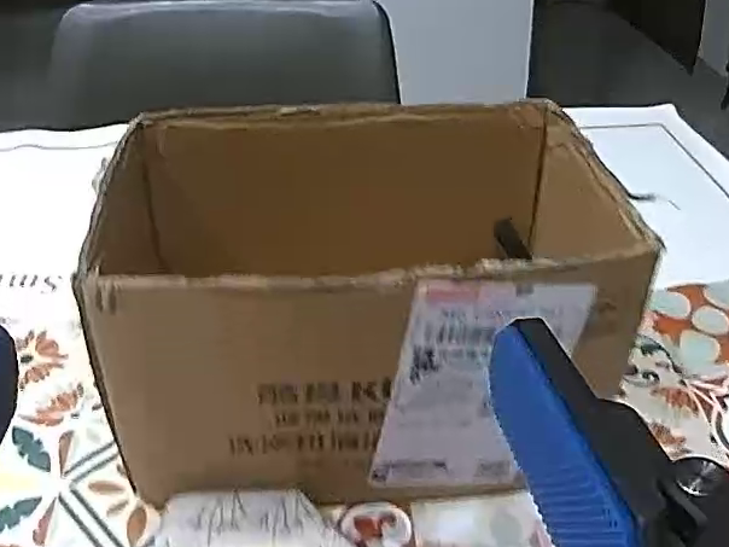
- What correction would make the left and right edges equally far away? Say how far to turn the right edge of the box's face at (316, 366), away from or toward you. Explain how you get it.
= Normal (right, down, forward): [0.10, 0.62, -0.78]
Result: Turn it 3 degrees toward me
